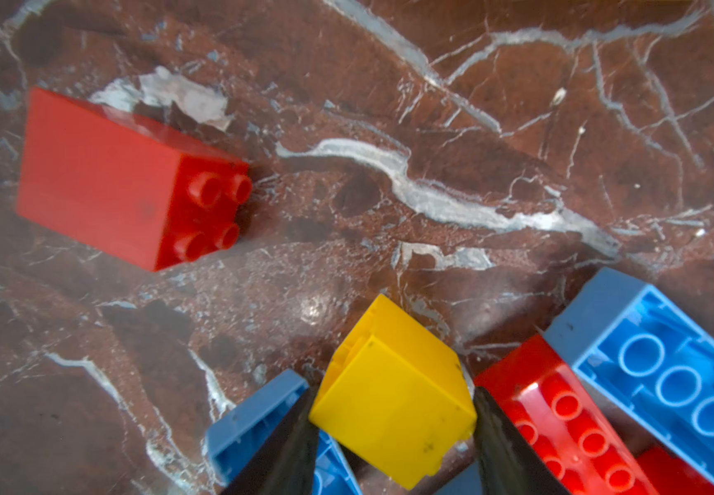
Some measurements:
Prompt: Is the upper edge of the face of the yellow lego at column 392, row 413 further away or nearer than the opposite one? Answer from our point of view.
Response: nearer

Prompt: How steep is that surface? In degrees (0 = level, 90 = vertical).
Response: 4°

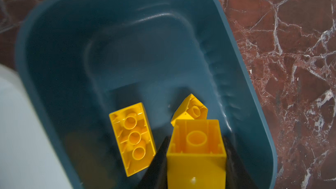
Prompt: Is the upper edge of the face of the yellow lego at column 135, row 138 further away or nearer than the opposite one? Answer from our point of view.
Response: nearer

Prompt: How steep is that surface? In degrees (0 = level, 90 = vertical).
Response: 2°

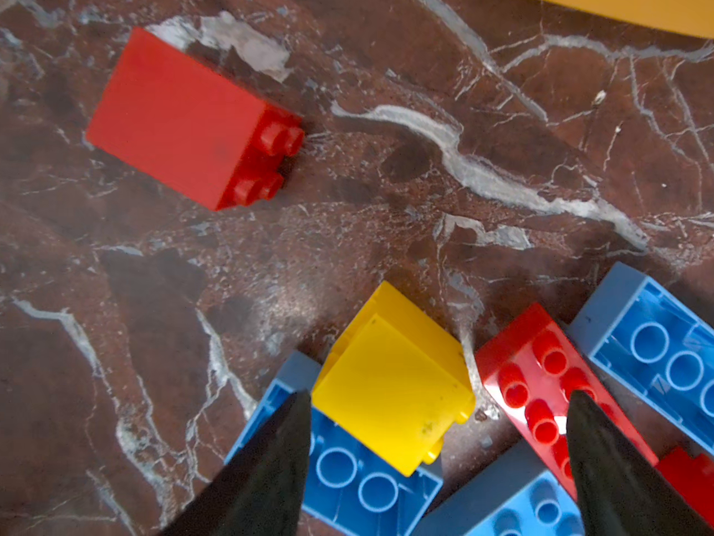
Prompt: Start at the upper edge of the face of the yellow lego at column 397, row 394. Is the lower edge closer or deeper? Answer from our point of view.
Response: deeper

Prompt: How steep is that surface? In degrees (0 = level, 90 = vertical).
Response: 1°

